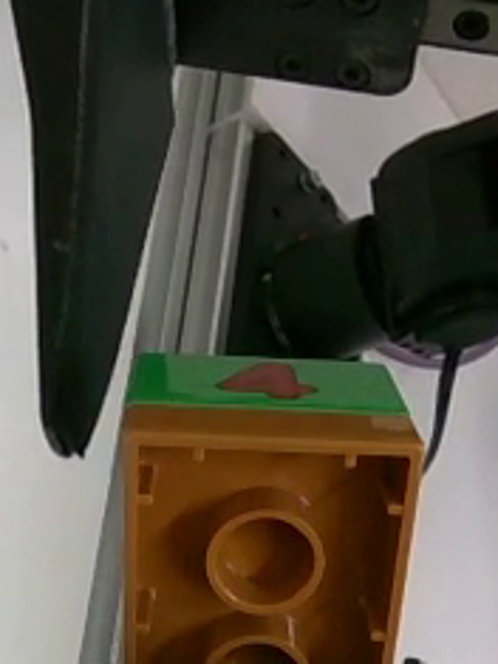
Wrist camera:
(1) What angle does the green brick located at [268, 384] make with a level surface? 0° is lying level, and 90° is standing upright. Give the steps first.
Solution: Ends: right [407, 392]; left [129, 376]
Axis, left to right (right, down, forward): (1.00, 0.06, 0.02)
Up: (0.79, -0.29, -0.54)
Result: 50 degrees
